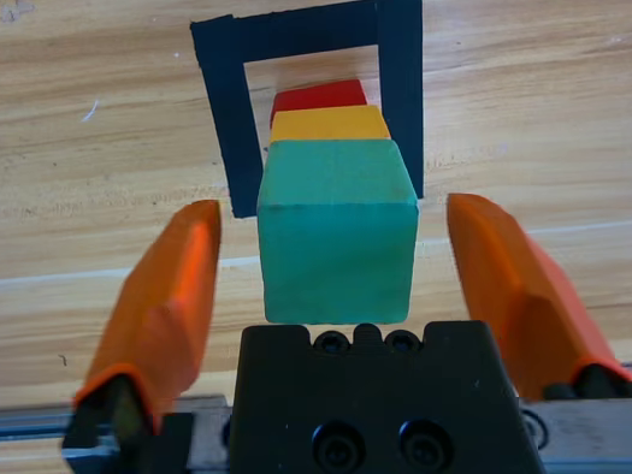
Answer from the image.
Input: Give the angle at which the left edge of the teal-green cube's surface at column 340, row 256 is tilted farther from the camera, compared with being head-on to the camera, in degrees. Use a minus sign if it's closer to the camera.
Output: -4
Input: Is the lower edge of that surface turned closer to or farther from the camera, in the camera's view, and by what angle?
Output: farther from the camera by 33°
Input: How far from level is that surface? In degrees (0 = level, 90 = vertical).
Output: 4°
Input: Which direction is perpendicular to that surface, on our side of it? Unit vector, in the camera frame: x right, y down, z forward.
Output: (0.02, 0.51, -0.86)
